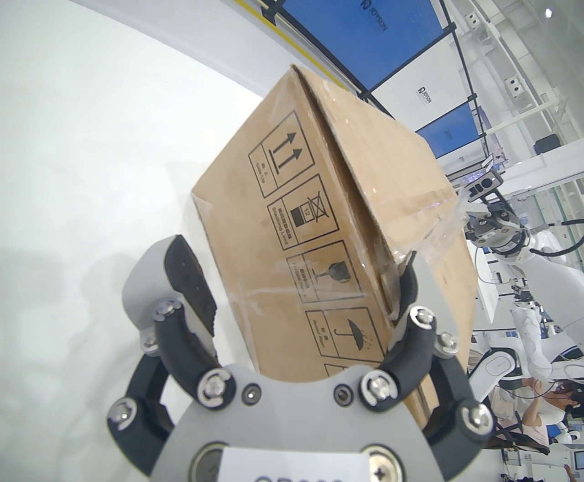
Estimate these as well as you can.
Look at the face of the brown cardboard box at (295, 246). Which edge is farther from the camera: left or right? The left edge.
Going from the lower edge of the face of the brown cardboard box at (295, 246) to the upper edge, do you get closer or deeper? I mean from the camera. Closer.
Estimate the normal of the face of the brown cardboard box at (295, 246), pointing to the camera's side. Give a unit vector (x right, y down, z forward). [-0.64, 0.21, -0.74]
